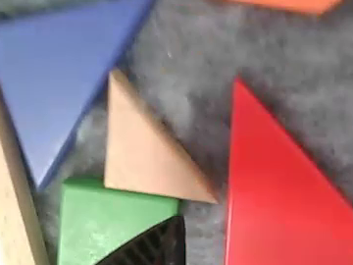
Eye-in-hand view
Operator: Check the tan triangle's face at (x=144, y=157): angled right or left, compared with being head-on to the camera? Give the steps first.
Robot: Normal (right, down, forward): [-0.10, 0.29, -0.95]
Result: left
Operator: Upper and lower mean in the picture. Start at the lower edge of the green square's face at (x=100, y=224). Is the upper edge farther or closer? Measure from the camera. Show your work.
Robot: Normal (right, down, forward): [-0.11, 0.22, -0.97]
Result: closer
